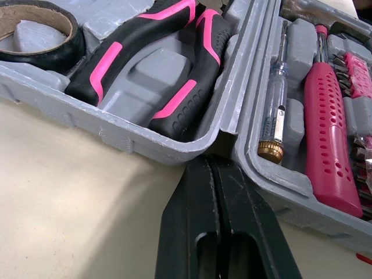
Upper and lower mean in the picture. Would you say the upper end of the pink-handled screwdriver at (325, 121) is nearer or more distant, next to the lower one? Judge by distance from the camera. more distant
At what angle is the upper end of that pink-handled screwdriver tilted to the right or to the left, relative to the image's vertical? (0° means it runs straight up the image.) left by 5°
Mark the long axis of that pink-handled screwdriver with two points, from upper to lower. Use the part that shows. (316, 26) and (333, 216)
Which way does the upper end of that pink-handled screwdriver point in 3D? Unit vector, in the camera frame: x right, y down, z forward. x=0.32, y=-0.72, z=0.62
